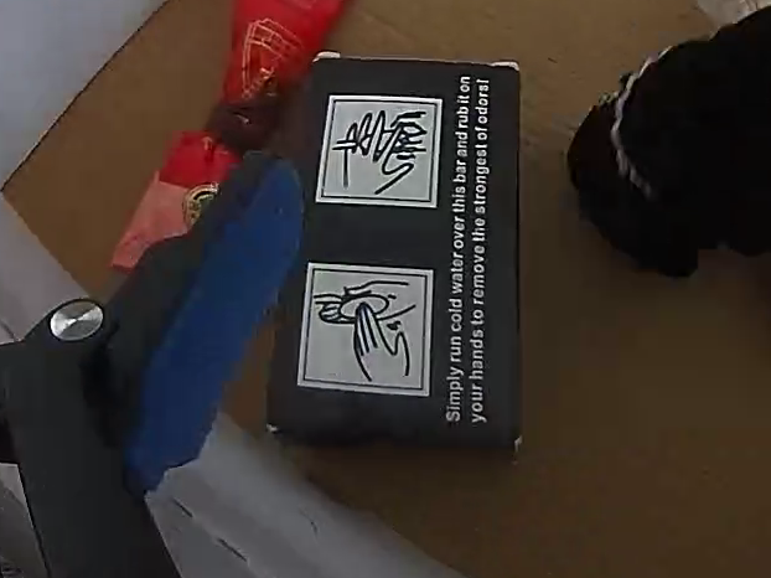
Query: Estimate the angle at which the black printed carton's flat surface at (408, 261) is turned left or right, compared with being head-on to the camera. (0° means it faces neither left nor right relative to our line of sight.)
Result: 7 deg left.
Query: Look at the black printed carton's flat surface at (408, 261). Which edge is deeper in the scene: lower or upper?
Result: Upper.
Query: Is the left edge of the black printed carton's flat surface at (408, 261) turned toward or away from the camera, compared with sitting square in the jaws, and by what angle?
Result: 3 deg toward.
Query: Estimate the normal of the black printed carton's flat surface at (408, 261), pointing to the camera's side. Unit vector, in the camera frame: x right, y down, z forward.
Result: x=-0.14, y=-0.23, z=-0.96
